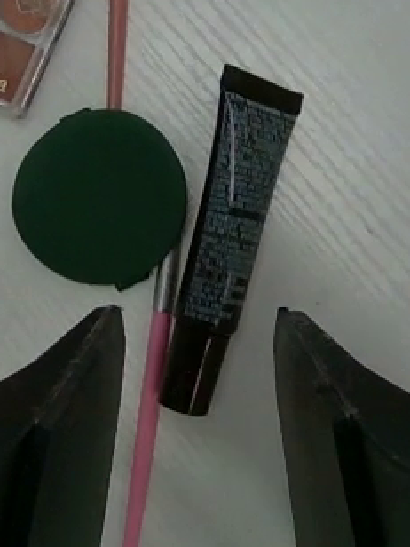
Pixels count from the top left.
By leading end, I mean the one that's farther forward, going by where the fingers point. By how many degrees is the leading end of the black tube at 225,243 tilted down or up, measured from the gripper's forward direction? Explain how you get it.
Ends: upper 269,75; lower 180,413
Axis, lower to upper (right, down, forward): x=0.25, y=-0.96, z=-0.07
Fingers: x=0.00, y=-0.80, z=0.60
Result: Up by 42°
